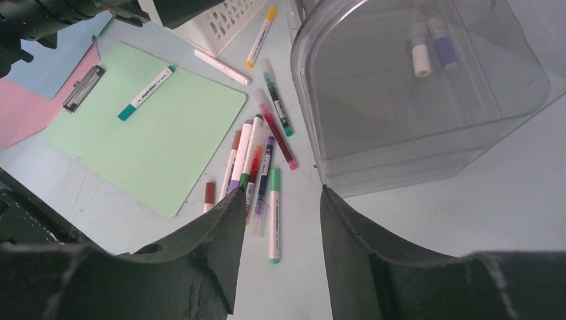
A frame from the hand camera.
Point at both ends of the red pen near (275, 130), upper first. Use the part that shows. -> (254, 90) and (295, 169)
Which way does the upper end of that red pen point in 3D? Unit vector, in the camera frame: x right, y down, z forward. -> (-0.42, -0.83, 0.38)
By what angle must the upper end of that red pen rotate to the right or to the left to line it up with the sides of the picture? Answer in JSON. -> {"turn": "right", "degrees": 27}
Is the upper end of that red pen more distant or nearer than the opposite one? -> More distant.
